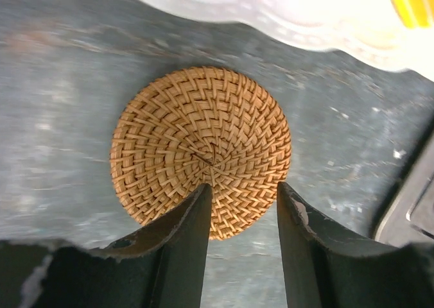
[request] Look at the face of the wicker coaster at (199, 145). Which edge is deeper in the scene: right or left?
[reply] right
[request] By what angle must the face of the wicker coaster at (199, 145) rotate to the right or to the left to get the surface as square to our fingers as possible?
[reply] turn it 23° left
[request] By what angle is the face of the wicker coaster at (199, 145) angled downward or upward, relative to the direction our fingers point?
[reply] 32° up
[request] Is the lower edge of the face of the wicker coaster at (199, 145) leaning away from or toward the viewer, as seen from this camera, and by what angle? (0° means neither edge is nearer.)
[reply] 15° away
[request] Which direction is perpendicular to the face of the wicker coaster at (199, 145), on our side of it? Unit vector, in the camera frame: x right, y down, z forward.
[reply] [0.25, 0.29, -0.92]
